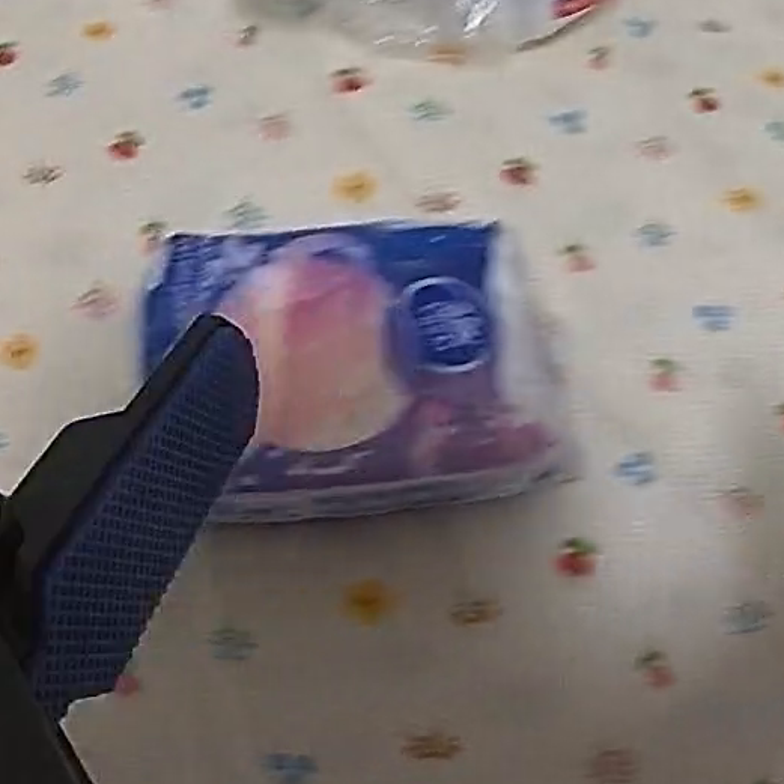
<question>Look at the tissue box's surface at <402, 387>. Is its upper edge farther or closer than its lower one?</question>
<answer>farther</answer>
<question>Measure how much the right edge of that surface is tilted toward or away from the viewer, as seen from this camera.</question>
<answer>toward the viewer by 3°</answer>
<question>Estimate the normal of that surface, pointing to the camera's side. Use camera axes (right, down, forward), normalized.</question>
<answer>(-0.06, -0.42, -0.90)</answer>
